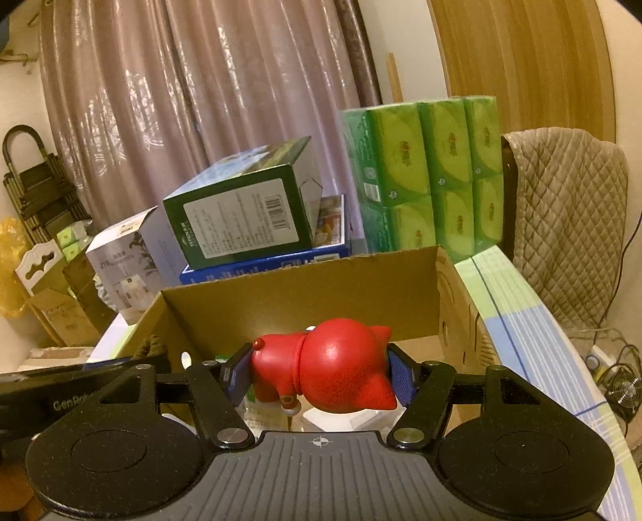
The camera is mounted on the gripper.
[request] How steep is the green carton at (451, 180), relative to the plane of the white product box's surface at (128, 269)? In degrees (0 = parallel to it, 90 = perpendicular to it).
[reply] 1°
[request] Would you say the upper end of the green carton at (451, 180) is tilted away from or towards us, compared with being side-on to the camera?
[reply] towards
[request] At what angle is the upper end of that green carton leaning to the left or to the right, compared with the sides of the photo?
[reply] left by 7°
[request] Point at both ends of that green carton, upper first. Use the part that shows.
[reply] (438, 99) and (457, 261)
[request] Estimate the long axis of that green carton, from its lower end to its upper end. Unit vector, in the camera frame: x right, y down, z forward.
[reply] [-0.27, -0.84, -0.48]
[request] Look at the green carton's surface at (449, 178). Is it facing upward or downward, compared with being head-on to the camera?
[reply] down
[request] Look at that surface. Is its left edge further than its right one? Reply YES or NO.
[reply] NO
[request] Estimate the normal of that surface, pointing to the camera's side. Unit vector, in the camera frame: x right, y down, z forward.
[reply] [0.28, 0.40, -0.87]
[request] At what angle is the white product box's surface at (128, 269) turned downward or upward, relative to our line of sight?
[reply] down by 31°
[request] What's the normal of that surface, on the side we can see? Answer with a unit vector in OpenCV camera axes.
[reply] [0.19, 0.45, -0.87]
